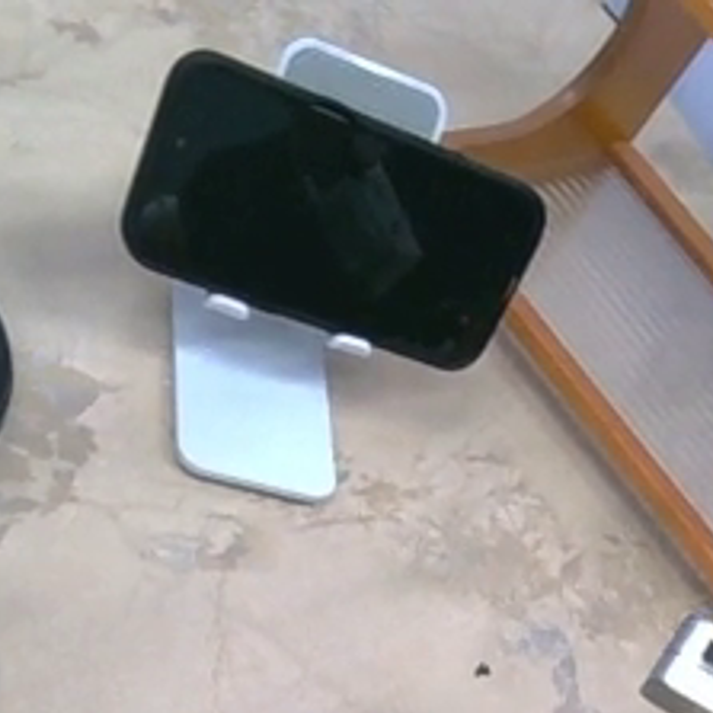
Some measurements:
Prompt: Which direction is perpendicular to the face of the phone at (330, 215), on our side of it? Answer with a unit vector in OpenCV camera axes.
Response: (0.24, 0.40, -0.88)

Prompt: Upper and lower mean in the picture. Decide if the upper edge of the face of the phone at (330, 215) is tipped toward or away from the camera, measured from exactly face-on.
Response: Toward the camera

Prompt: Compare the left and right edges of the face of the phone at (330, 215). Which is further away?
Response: The right edge

